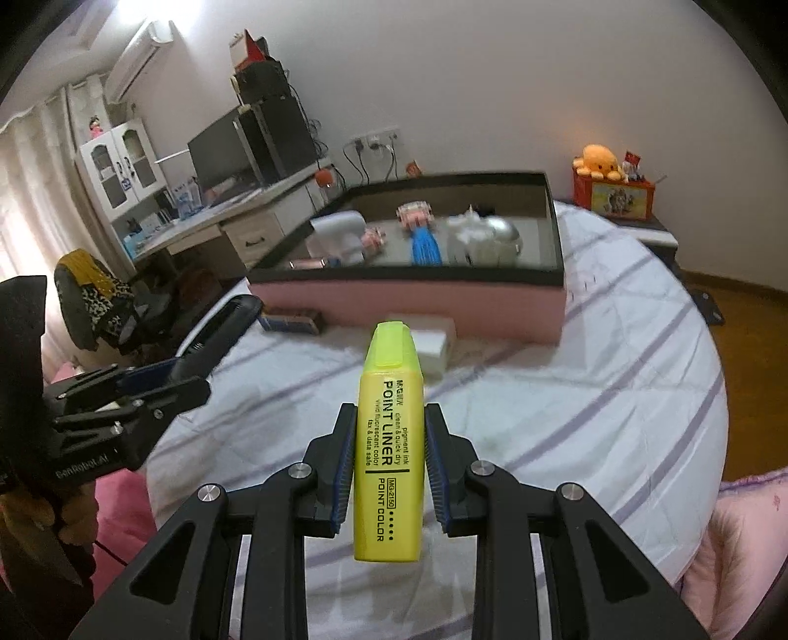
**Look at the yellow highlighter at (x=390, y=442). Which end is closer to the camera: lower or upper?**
Lower

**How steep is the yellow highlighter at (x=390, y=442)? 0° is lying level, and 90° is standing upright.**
11°

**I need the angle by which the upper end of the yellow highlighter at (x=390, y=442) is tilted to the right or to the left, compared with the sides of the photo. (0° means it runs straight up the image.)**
Right by 2°

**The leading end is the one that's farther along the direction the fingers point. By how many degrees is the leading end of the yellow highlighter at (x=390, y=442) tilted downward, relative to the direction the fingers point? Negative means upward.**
-38

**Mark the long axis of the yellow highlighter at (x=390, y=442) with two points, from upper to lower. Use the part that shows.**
(x=394, y=321) and (x=385, y=562)

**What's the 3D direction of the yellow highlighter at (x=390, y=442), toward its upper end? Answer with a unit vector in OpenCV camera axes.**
x=0.02, y=-0.77, z=0.64

